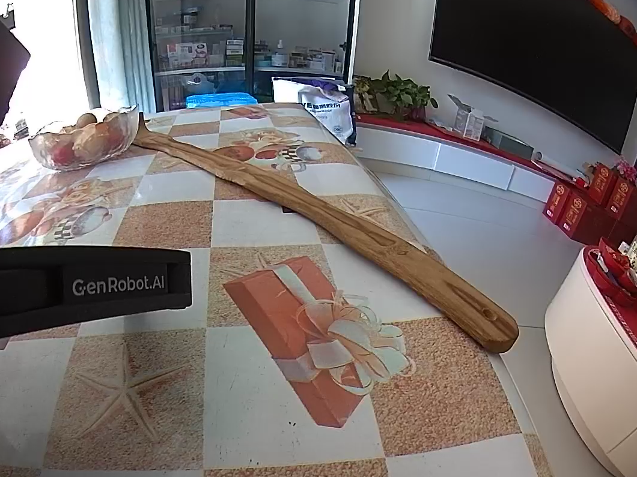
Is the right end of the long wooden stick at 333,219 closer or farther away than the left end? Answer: closer
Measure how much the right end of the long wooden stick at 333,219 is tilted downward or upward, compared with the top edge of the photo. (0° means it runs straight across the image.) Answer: 29° down
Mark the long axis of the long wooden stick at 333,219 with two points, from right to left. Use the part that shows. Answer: 514,342 and 132,134
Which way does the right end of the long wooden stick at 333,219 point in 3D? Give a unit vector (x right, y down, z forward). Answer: x=0.69, y=0.42, z=-0.59
